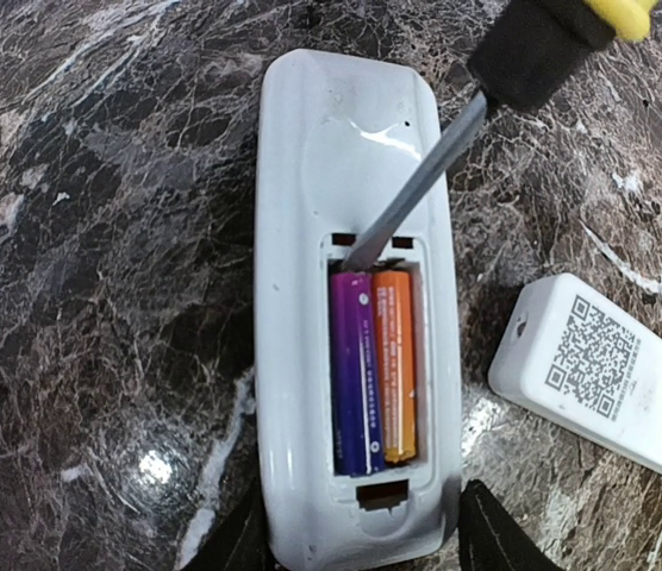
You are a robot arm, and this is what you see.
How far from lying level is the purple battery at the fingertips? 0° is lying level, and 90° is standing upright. 0°
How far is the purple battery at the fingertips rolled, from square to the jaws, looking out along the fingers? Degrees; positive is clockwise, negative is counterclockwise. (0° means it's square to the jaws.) -3
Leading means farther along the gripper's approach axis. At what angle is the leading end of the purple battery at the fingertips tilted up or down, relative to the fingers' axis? 57° up
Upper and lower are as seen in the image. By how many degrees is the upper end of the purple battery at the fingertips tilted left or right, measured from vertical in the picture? 3° left
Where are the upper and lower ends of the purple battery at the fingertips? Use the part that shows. column 350, row 272 and column 361, row 475
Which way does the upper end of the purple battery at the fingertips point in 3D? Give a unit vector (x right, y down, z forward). (-0.04, -0.99, 0.16)
